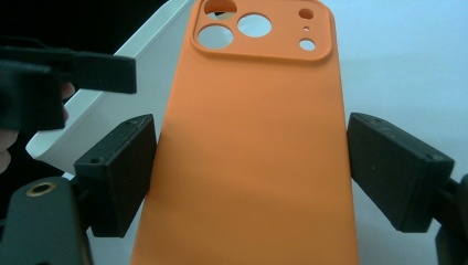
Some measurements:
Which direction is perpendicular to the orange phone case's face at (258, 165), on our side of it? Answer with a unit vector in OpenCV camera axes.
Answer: (0.02, -0.26, -0.96)
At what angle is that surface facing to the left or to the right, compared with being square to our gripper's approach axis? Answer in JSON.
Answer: {"direction": "right", "degrees": 1}
